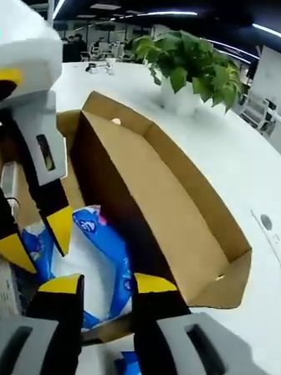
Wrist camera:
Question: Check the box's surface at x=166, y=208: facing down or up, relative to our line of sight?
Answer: up

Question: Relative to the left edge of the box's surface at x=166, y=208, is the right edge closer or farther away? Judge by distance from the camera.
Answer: farther away

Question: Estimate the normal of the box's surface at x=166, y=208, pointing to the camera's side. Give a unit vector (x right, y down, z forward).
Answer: (0.62, -0.67, -0.40)

